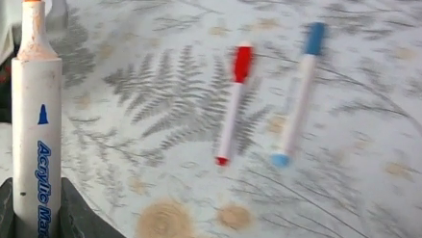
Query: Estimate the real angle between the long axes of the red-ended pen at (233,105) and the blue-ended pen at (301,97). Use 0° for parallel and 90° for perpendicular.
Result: 3°.
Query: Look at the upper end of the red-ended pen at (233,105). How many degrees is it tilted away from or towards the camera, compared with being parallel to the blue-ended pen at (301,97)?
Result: 1° towards.
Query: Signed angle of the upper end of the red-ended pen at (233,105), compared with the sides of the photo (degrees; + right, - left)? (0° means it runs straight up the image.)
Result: 13
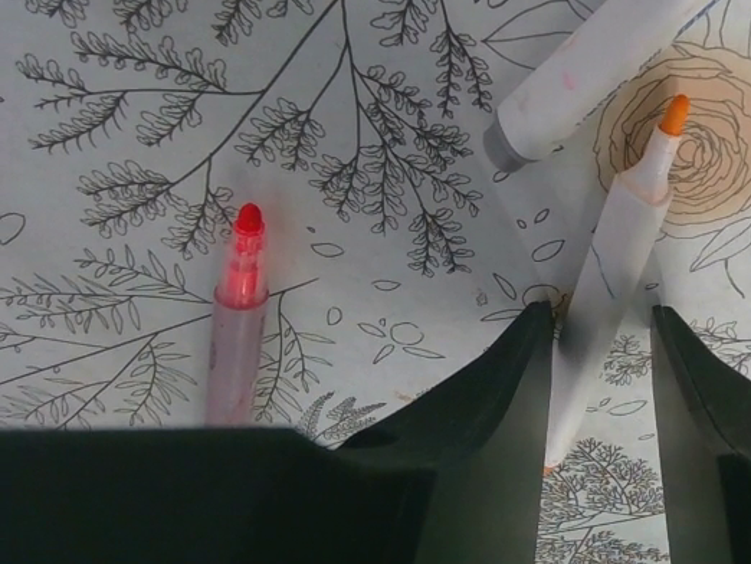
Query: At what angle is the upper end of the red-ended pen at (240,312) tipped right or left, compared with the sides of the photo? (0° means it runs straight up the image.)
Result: 5° right.
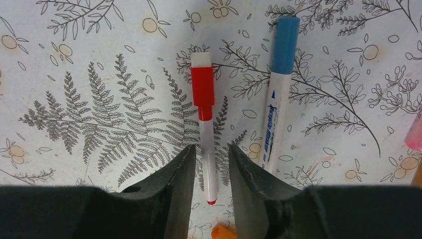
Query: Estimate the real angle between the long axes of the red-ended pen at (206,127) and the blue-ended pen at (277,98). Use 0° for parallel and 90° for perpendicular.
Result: 7°.
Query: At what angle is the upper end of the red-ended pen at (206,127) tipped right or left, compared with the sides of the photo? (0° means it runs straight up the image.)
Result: 4° left.
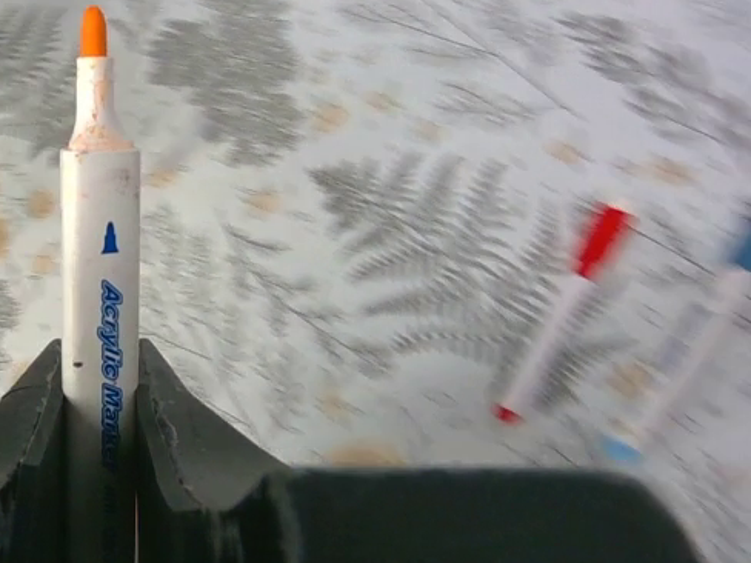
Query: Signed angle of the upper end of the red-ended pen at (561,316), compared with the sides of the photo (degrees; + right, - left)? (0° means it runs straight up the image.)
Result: 29
